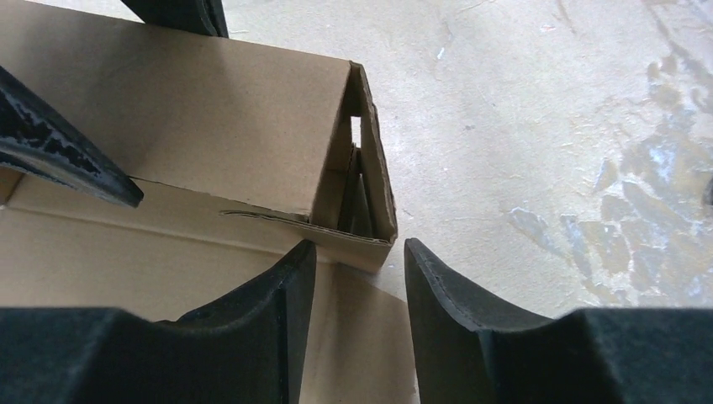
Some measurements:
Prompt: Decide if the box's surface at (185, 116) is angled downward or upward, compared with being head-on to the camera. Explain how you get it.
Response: Normal (right, down, forward): x=-0.01, y=-0.35, z=-0.94
Result: up

